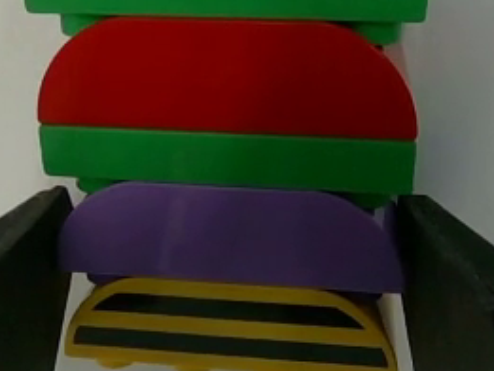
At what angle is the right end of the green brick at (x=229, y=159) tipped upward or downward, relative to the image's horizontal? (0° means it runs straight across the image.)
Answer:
2° down
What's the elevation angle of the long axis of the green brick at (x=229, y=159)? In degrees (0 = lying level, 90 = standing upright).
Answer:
2°
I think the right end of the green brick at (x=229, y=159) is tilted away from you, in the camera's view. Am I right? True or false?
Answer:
False
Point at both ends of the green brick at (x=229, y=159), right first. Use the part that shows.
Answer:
(x=415, y=167) and (x=39, y=151)
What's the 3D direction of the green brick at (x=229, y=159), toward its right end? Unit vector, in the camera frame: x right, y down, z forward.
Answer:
x=0.99, y=0.05, z=-0.13
